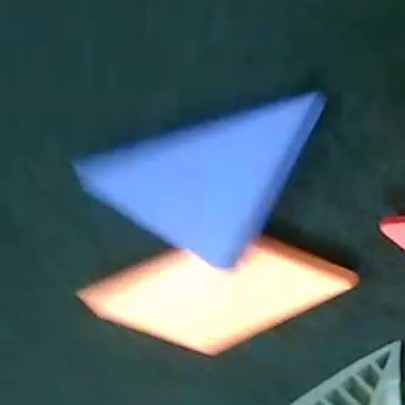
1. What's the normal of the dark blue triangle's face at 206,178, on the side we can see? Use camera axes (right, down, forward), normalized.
x=-0.44, y=0.23, z=-0.87
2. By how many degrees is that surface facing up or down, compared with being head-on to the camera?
13° down
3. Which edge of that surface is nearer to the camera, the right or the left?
right
